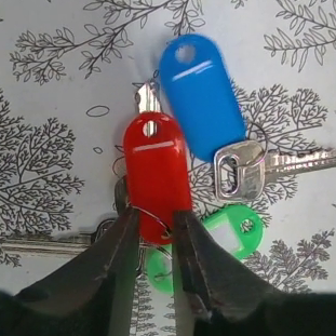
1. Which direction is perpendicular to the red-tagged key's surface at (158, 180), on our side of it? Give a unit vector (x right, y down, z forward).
[0.05, 0.24, -0.97]
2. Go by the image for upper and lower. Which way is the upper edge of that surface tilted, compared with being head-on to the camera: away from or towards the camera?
towards
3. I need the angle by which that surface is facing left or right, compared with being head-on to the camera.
1 deg right
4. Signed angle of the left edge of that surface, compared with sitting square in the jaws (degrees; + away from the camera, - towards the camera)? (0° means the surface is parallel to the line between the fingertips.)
-2
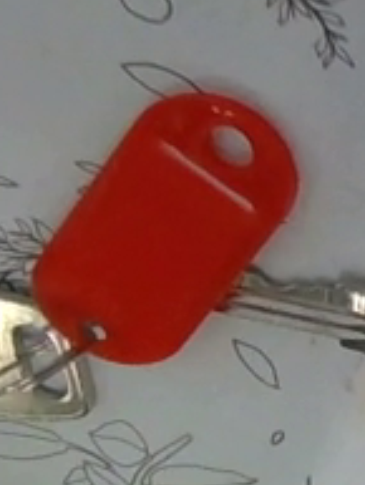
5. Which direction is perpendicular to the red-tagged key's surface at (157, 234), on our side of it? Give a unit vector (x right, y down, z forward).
[-0.42, 0.38, -0.82]
